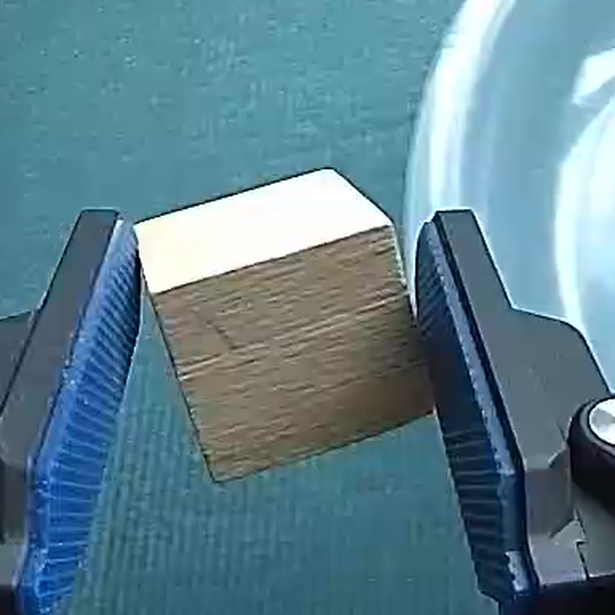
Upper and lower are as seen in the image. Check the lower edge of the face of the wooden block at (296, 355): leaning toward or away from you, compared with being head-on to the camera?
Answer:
away from me
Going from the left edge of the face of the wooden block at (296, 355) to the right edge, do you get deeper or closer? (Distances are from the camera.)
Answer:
deeper
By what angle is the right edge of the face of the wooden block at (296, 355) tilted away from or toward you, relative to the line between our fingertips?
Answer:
14° away from me
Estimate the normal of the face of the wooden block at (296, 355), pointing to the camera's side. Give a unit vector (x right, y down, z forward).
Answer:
(0.27, 0.33, -0.90)
